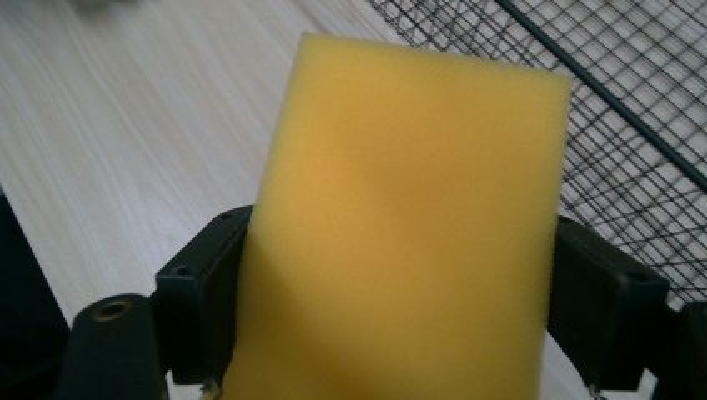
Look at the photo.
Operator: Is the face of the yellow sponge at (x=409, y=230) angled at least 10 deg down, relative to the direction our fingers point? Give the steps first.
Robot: Normal (right, down, forward): [-0.04, -0.09, -1.00]
Fingers: [-0.01, -0.29, 0.96]
Result: no
